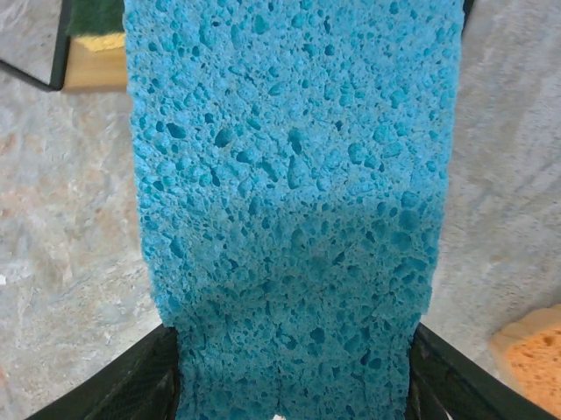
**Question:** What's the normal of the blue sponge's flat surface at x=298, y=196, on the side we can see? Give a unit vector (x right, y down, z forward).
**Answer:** x=-0.07, y=0.16, z=-0.98

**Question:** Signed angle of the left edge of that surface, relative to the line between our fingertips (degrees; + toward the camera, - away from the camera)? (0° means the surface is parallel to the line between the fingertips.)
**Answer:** -2

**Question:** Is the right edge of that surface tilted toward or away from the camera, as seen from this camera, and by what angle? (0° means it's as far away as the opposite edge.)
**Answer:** toward by 1 degree

